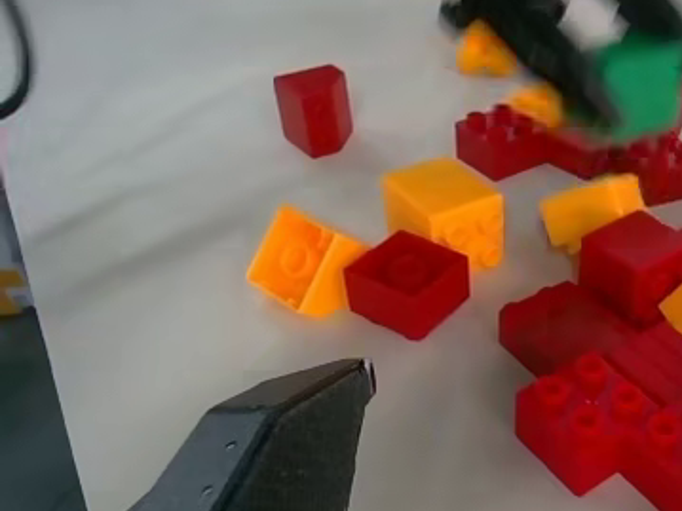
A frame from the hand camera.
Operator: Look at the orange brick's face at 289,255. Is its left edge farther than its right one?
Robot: Yes
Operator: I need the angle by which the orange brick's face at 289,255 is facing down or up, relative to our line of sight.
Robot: Up by 13°
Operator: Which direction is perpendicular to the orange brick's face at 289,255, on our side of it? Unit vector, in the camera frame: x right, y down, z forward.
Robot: x=-0.38, y=-0.20, z=-0.90
